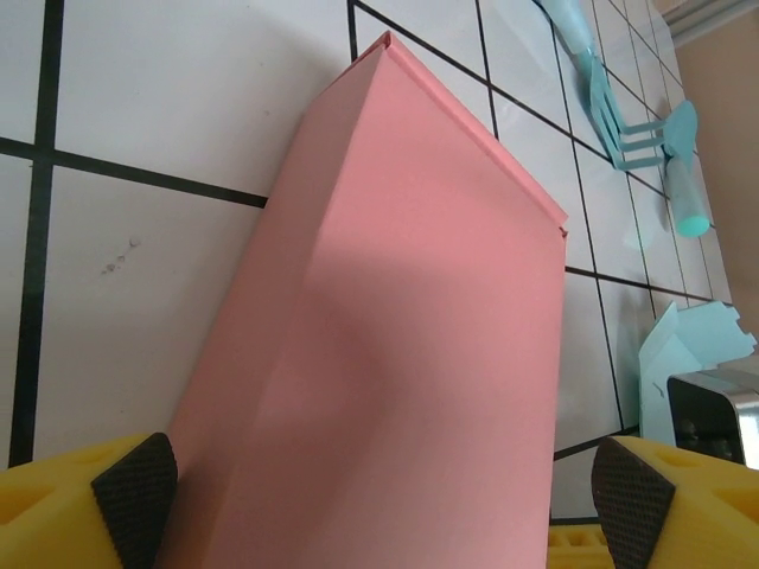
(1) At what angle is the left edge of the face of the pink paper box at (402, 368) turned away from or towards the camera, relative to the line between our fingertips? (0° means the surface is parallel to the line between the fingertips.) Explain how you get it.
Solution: Normal (right, down, forward): (0.65, -0.22, -0.73)
Line between the fingertips: (1.00, 0.00, 0.00)
Result: Towards the camera by 41 degrees
